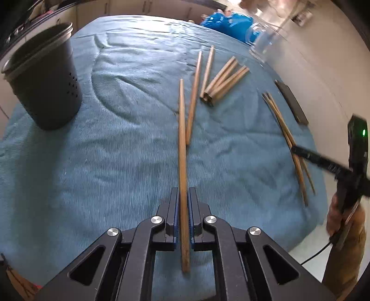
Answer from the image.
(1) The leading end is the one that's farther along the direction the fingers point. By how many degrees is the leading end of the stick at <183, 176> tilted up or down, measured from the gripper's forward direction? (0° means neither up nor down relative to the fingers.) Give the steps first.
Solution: Ends: upper <181, 78>; lower <185, 272>
Axis, lower to upper (right, down, forward): x=-0.03, y=-0.89, z=0.45
Fingers: x=-0.02, y=-0.23, z=0.97
Result: 50 degrees up
